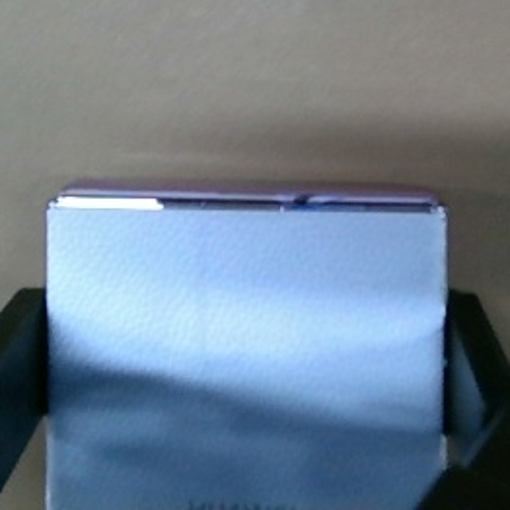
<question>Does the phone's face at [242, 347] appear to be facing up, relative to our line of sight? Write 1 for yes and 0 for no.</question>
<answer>0</answer>
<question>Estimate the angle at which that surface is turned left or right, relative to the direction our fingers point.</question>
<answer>left by 1 deg</answer>
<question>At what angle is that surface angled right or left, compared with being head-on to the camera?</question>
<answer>left by 5 deg</answer>
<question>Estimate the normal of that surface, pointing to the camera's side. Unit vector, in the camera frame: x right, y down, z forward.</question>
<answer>[-0.08, 0.21, -0.97]</answer>
